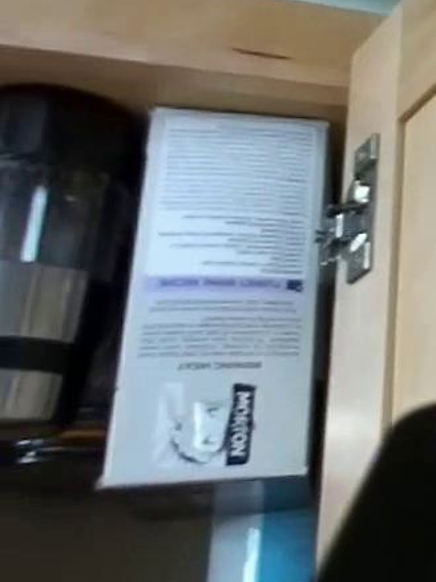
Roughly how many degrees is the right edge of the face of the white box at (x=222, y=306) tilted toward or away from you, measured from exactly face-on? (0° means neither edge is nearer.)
Toward me by 4°
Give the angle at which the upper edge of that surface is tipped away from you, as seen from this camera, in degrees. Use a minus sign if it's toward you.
15
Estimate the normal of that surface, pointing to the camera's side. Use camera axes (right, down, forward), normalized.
x=-0.07, y=-0.27, z=-0.96
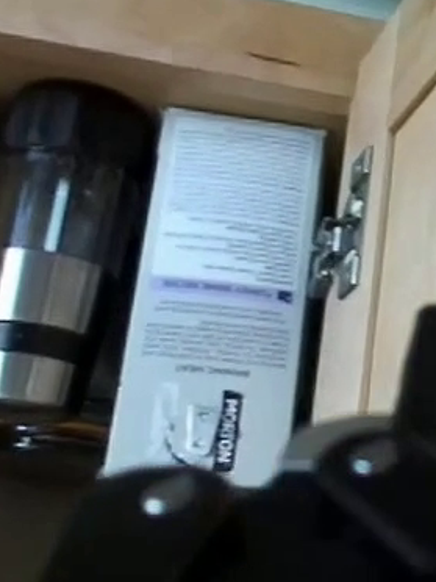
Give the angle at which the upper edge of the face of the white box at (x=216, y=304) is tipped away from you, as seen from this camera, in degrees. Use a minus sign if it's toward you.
15
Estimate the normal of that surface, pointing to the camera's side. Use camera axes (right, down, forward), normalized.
x=0.00, y=-0.27, z=-0.96
